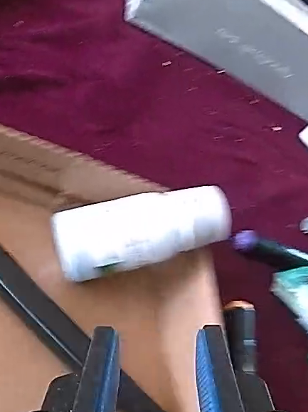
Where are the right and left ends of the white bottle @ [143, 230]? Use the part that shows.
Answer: [229, 208] and [56, 253]
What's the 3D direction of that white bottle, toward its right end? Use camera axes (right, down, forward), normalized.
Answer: x=0.94, y=-0.23, z=0.26
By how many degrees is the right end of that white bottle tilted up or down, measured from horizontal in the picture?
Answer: 15 degrees up
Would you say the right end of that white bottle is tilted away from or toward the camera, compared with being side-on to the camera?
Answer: away from the camera
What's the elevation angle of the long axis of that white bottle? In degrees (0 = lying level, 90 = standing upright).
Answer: 28 degrees
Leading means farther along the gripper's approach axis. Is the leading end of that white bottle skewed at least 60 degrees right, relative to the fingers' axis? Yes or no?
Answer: yes
